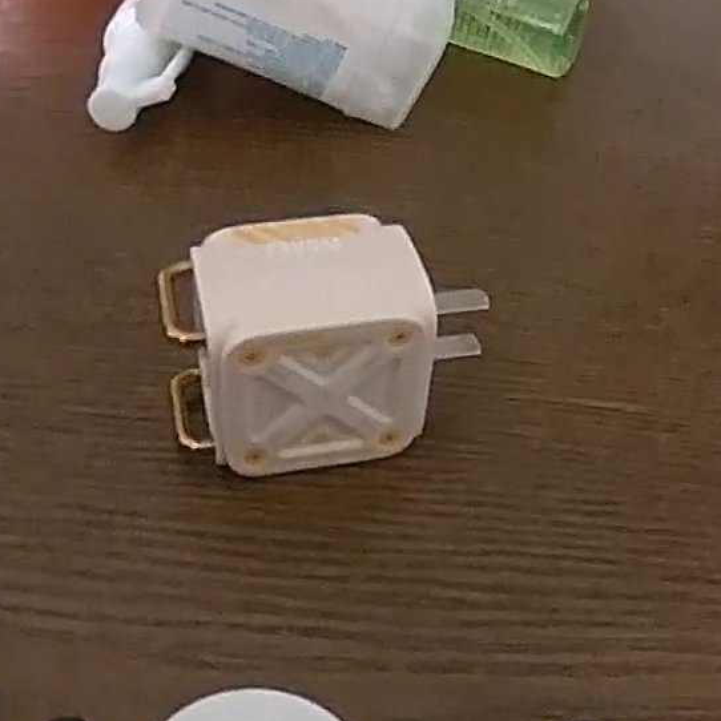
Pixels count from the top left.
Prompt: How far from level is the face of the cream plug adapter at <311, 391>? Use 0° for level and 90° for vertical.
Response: 88 degrees

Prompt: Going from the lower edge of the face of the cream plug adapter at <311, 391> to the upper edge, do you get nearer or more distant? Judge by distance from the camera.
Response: nearer

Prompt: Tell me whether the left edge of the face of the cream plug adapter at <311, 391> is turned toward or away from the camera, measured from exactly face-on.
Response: toward

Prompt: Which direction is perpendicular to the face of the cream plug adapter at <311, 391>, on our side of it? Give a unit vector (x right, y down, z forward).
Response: [0.23, 0.69, -0.69]

